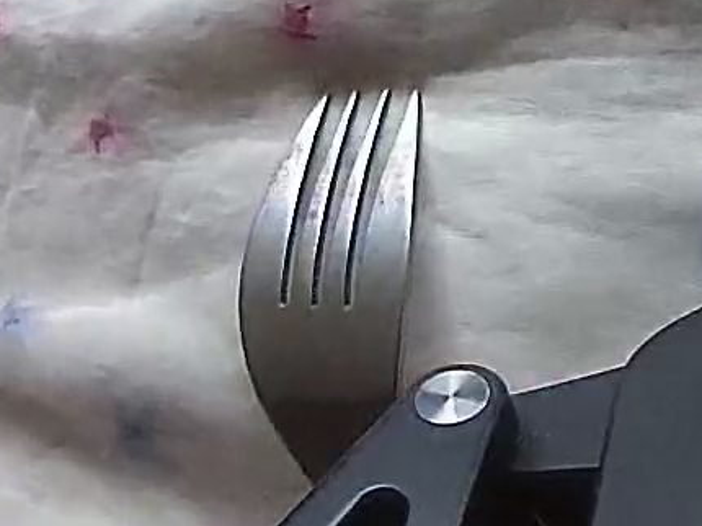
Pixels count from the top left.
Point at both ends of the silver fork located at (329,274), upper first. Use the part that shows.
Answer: (371,73) and (306,475)
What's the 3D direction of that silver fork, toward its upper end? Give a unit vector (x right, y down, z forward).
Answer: [0.22, -0.95, 0.23]
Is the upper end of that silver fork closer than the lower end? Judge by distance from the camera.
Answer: No.
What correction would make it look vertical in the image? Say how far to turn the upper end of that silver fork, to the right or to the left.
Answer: Turn it 9 deg to the left.
